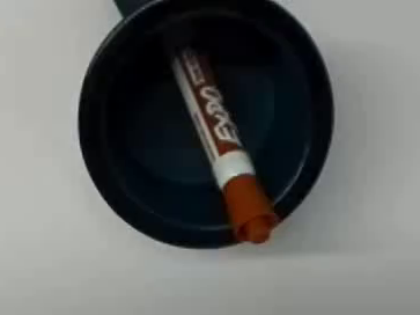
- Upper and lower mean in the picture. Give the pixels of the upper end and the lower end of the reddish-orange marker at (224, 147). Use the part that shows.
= (182, 47) and (263, 242)
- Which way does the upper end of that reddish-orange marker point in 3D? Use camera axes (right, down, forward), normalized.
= [-0.32, -0.75, 0.58]
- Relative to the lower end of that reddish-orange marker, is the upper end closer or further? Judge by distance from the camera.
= further
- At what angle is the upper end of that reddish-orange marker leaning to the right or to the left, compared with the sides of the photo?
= left by 23°
